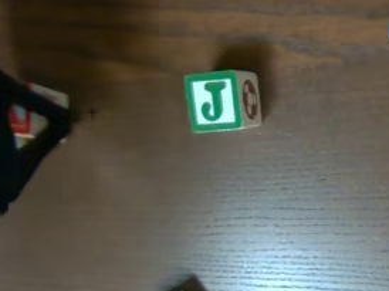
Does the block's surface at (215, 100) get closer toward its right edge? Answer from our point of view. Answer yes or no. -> Yes
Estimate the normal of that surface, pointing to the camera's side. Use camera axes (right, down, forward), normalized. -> (-0.46, 0.12, -0.88)
